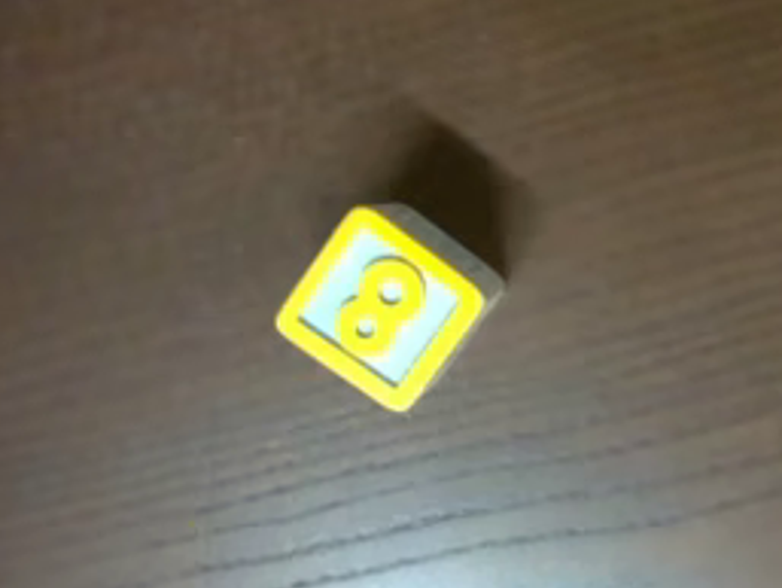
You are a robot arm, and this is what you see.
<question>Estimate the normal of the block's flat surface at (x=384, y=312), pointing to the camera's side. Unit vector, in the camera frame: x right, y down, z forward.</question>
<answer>x=-0.22, y=0.13, z=-0.97</answer>
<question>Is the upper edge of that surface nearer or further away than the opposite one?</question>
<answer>nearer</answer>
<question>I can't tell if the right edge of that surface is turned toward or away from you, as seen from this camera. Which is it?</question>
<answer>toward me</answer>
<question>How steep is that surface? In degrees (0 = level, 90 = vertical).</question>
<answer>2 deg</answer>
